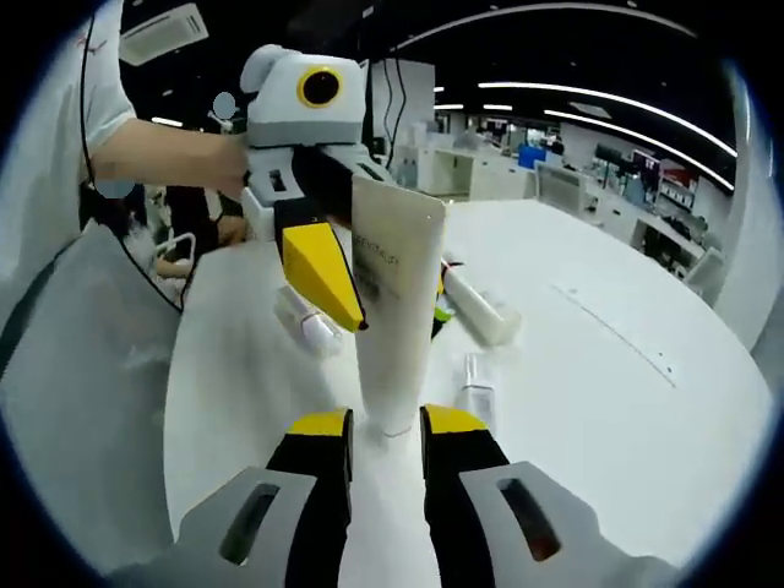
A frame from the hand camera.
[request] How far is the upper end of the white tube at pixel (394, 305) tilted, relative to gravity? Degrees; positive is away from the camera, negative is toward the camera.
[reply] 4
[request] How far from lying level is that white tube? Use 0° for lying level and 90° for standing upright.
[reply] 86 degrees
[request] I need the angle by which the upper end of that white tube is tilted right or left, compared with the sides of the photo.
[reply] 1 degree right
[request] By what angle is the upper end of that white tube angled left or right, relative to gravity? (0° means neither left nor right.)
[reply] 0 degrees
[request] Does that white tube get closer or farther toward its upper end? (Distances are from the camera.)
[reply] Closer
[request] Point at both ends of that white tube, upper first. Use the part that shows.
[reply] (396, 176) and (391, 435)
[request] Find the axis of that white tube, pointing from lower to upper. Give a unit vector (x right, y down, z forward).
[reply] (0.01, -0.86, -0.52)
